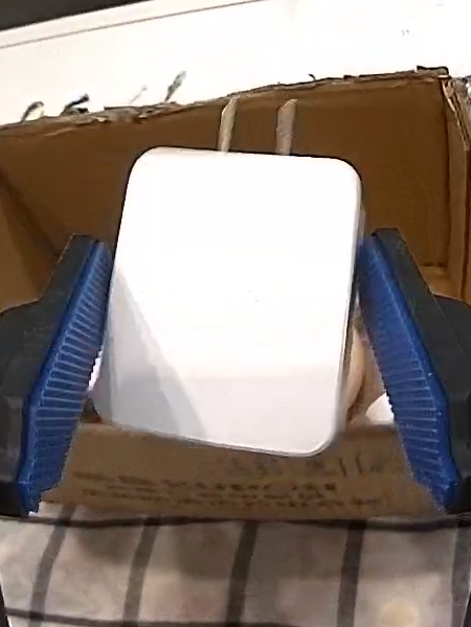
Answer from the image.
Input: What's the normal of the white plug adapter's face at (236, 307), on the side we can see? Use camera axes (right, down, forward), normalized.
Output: [-0.13, 0.03, -0.99]
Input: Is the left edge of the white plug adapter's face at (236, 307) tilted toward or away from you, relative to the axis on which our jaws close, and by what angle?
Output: 8 degrees away from me
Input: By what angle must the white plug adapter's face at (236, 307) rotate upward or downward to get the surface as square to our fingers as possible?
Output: Turn it 33 degrees downward
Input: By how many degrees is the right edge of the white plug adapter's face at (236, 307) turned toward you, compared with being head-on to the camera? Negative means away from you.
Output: 8
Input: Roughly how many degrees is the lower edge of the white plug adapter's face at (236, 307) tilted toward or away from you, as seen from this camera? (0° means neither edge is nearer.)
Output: 1 degree away from me
